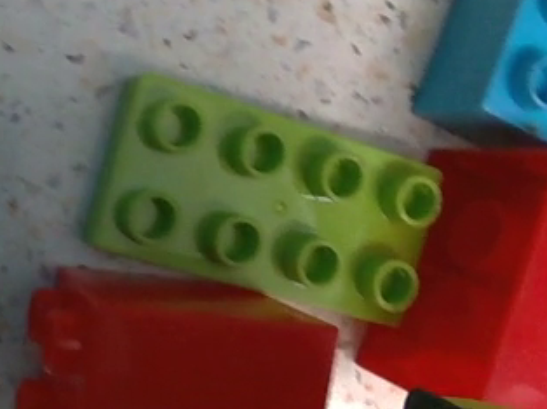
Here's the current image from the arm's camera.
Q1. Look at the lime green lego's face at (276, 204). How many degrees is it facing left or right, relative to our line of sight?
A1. 28° right

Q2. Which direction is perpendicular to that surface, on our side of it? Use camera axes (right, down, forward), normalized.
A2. x=0.47, y=0.06, z=-0.88

